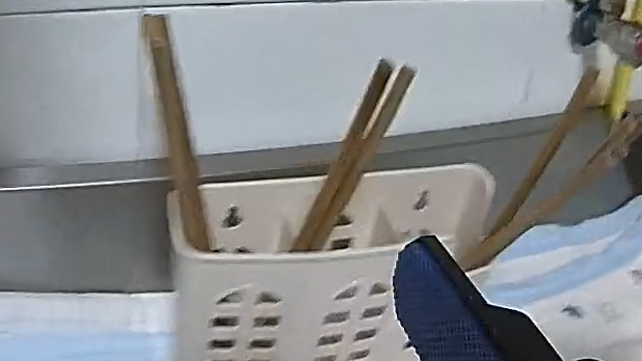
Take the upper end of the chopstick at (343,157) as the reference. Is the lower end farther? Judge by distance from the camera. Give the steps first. Ends: lower (295,252); upper (388,60)
Axis, upper to lower (right, down, forward): (-0.38, 0.80, 0.46)
Result: yes
